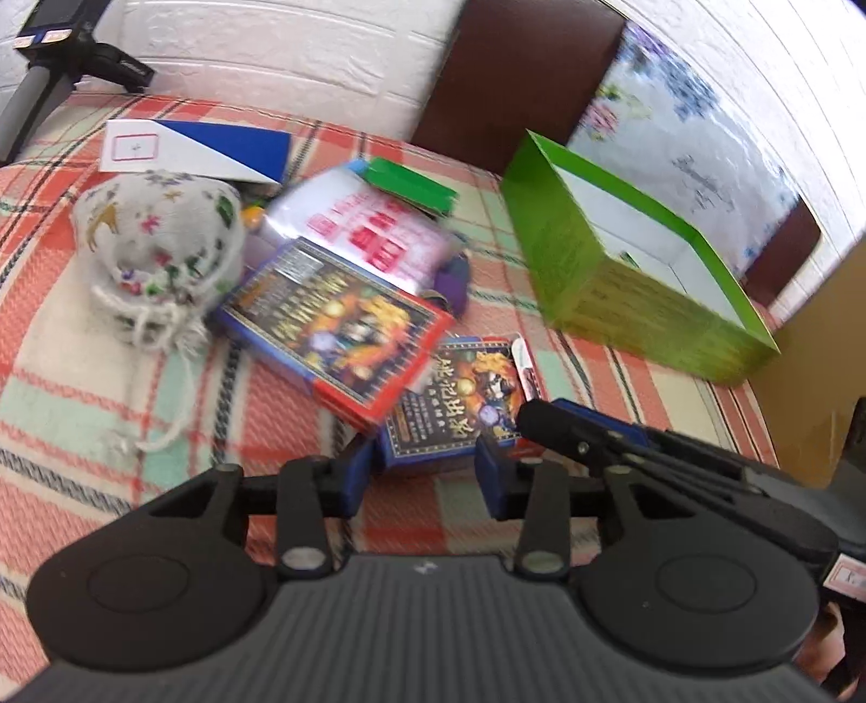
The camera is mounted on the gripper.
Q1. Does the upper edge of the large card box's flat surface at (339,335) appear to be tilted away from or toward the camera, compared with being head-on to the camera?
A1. Away.

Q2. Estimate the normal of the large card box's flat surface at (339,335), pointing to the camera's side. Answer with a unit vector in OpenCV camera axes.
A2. [0.16, -0.55, -0.82]

